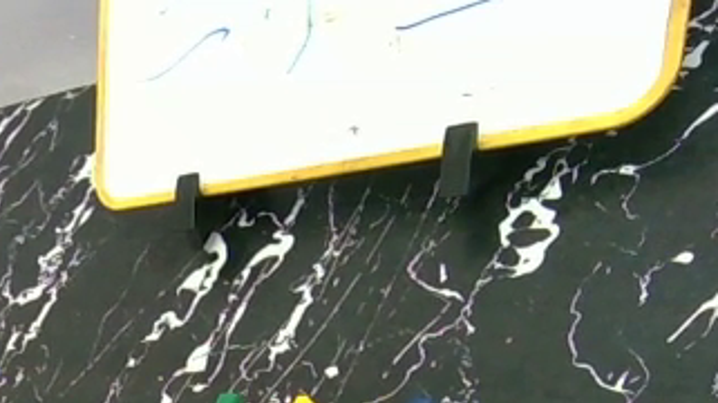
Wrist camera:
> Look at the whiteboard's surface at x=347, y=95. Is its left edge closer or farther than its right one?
farther
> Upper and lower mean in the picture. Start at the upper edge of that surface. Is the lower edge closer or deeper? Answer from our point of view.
closer
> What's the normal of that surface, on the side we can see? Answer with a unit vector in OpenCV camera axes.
(-0.43, -0.22, -0.87)
